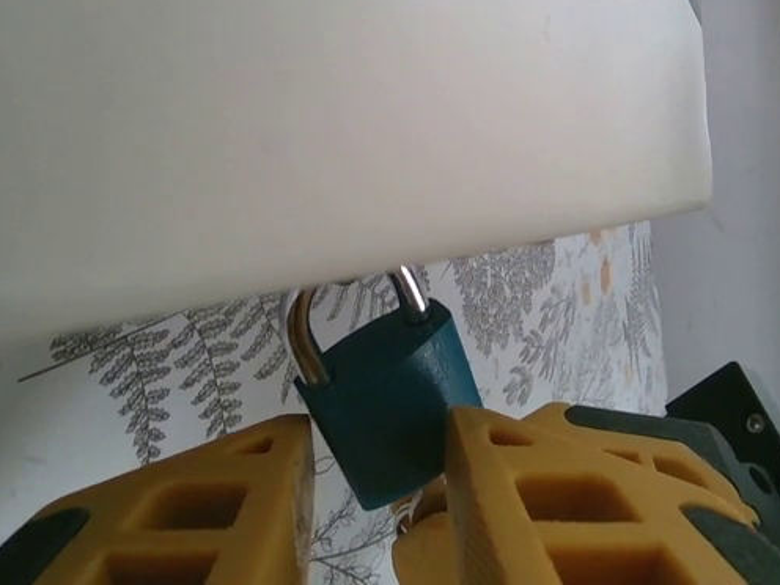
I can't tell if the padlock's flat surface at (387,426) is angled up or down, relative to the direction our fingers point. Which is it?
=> up
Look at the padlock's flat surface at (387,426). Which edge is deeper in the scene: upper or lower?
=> the lower edge
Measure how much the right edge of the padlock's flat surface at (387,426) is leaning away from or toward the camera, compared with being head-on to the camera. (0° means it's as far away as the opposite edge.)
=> away from the camera by 12°
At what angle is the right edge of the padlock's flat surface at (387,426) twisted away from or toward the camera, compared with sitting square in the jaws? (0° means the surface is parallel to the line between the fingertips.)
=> away from the camera by 9°
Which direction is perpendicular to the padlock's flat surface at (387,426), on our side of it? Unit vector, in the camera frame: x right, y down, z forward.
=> x=0.18, y=0.34, z=-0.92
